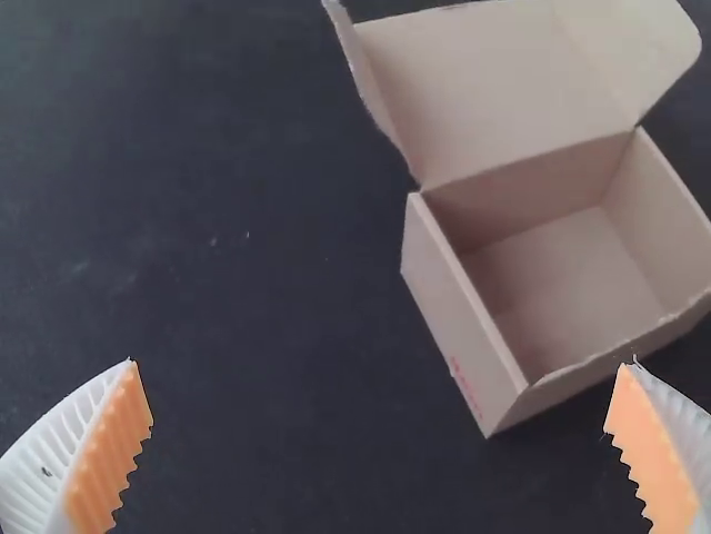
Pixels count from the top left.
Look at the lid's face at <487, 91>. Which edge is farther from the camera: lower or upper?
upper
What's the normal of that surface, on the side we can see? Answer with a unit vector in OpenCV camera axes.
x=0.07, y=-0.35, z=-0.93
